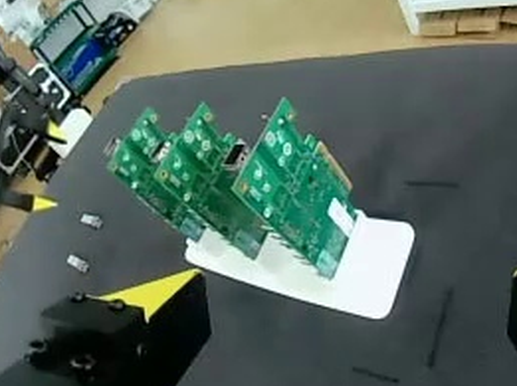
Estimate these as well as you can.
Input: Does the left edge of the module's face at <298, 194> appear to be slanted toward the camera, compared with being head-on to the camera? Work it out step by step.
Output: Normal (right, down, forward): (0.73, 0.11, -0.68)
Result: Yes.
